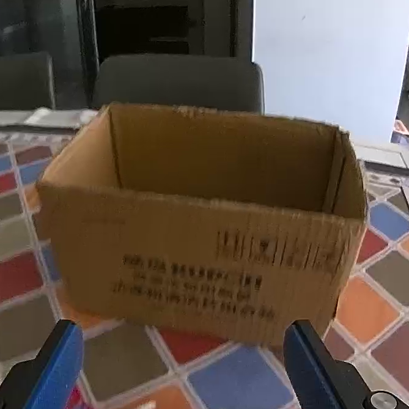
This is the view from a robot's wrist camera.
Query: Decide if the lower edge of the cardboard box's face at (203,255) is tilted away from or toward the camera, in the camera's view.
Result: away
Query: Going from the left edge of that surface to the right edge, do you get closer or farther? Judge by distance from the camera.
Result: closer
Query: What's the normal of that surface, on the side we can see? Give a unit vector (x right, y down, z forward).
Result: [-0.21, 0.59, -0.78]
